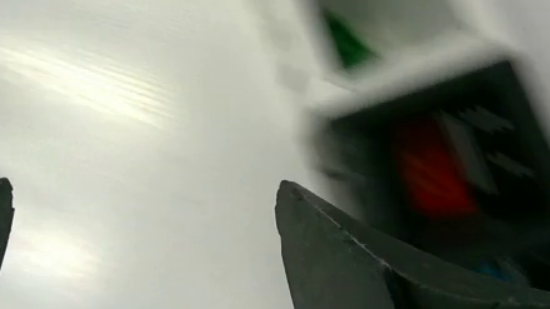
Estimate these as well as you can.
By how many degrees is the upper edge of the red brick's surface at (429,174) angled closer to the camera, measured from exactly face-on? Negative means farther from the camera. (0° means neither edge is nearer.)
-2
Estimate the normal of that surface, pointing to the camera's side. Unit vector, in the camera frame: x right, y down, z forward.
(-0.07, -0.06, -1.00)
